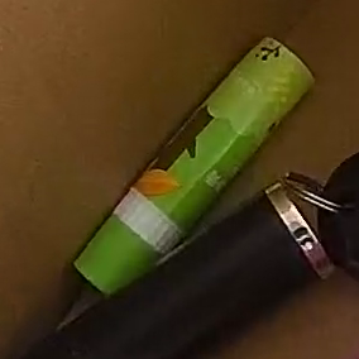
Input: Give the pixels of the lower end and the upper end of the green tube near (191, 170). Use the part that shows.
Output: (92, 292) and (294, 52)
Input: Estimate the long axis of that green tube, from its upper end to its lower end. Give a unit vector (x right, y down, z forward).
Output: (-0.65, 0.76, -0.03)
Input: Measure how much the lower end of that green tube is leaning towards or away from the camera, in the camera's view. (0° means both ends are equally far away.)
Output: Towards the camera by 3 degrees.
